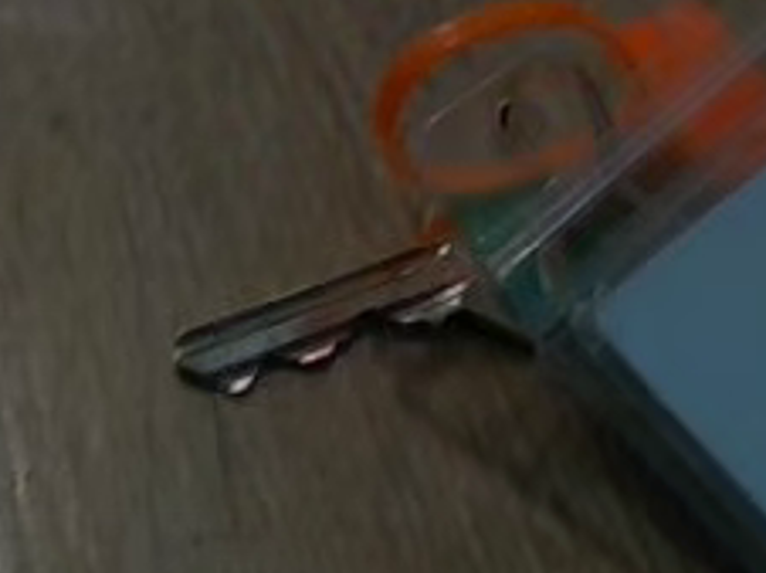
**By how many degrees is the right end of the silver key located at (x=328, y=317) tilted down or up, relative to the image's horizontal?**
20 degrees up

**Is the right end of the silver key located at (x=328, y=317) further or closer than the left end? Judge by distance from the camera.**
Further

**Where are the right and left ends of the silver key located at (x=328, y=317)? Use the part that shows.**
(x=479, y=261) and (x=178, y=372)

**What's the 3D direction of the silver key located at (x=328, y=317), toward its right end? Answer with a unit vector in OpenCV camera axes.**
(0.79, -0.28, 0.54)

